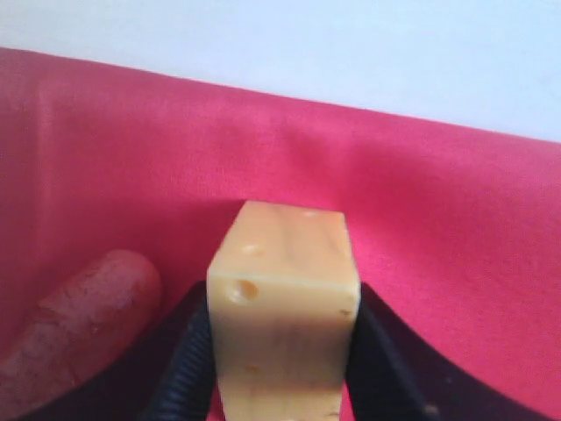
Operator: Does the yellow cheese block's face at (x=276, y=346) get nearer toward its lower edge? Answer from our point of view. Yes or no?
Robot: no
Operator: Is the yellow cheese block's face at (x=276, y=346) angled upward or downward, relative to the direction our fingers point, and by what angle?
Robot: downward by 7 deg
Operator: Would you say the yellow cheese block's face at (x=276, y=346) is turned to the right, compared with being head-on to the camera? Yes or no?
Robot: no
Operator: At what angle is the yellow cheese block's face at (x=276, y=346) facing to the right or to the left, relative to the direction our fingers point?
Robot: to the left by 6 deg
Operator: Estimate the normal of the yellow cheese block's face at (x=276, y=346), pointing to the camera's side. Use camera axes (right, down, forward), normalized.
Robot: [-0.10, 0.50, -0.86]
